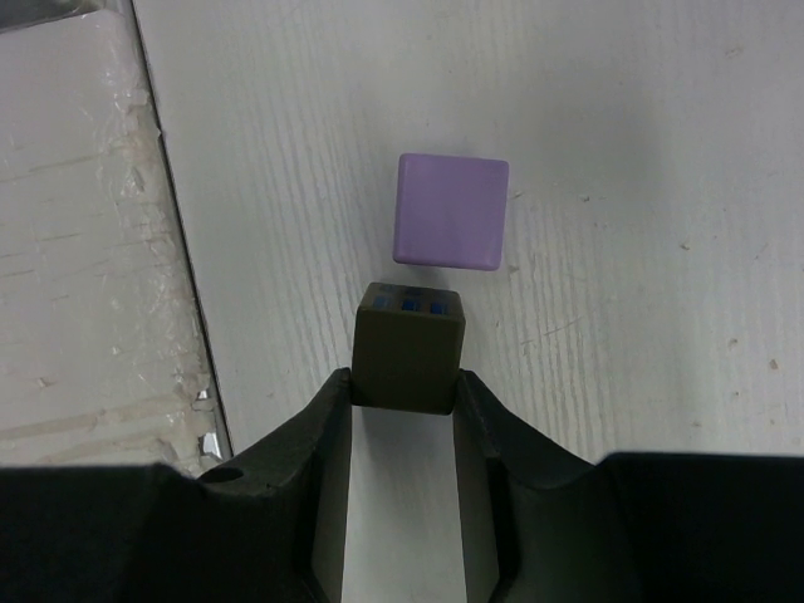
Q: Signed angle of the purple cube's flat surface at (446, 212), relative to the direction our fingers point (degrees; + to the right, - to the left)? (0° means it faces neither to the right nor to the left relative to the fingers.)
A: 0
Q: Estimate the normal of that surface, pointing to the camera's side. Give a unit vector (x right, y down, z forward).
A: x=-0.02, y=0.10, z=-0.99
